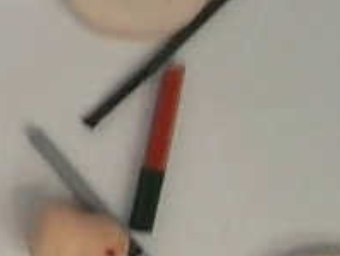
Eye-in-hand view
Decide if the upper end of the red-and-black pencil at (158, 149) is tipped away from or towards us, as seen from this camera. Away.
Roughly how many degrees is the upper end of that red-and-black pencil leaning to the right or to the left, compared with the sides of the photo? Right by 12°.
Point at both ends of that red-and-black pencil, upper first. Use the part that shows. (176, 65) and (140, 231)
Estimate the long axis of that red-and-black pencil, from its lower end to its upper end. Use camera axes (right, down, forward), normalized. x=0.16, y=-0.94, z=0.28
